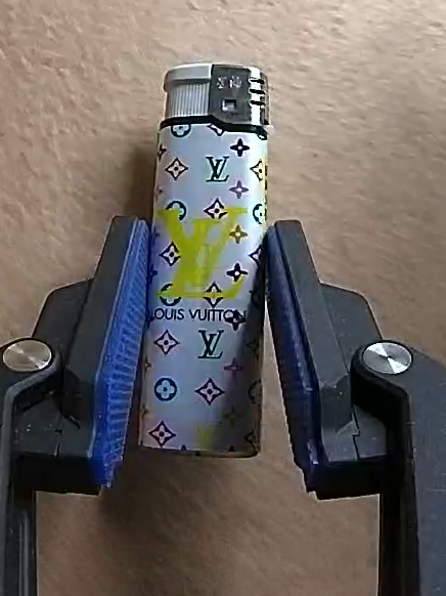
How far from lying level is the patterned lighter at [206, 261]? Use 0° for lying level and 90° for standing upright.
1 deg
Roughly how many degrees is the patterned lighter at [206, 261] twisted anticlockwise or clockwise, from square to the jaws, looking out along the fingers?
Clockwise by 3 deg
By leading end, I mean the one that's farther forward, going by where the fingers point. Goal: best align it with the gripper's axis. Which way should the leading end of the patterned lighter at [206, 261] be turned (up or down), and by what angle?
Turn it down by 47 deg
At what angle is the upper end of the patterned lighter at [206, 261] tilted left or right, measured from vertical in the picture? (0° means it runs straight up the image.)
Right by 2 deg
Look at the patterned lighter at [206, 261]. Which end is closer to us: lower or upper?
Lower
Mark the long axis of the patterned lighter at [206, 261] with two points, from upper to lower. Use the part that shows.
[213, 64] and [198, 456]
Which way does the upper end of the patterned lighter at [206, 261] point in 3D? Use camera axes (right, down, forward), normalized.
[0.03, -0.99, 0.12]
